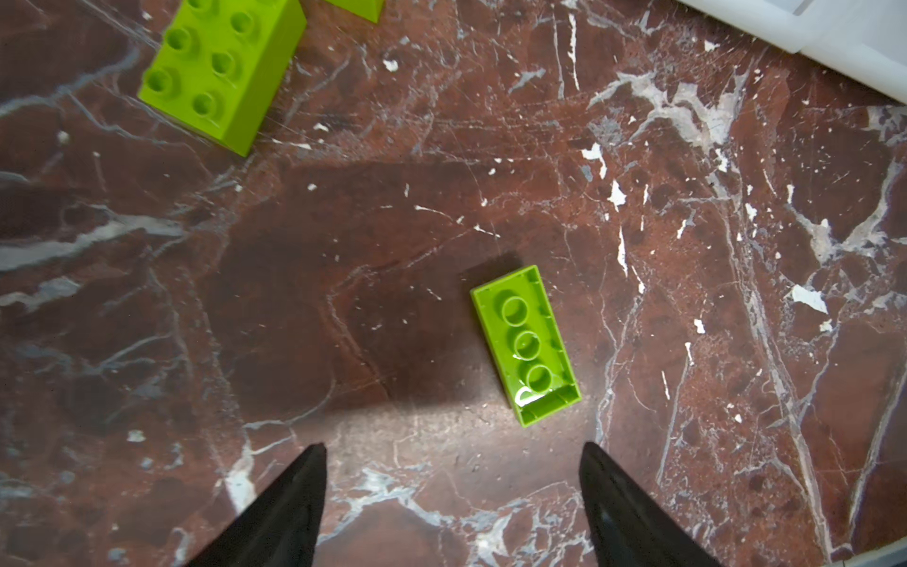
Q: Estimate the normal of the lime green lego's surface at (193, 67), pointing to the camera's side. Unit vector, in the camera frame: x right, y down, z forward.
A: x=0.17, y=0.04, z=-0.98
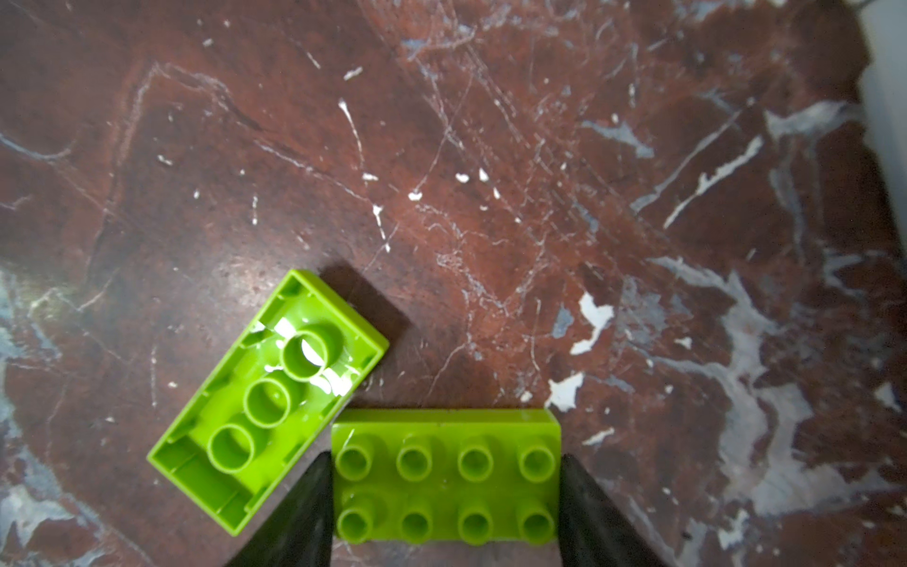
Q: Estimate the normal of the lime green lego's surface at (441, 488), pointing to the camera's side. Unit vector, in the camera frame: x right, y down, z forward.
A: x=-0.01, y=-0.03, z=-1.00
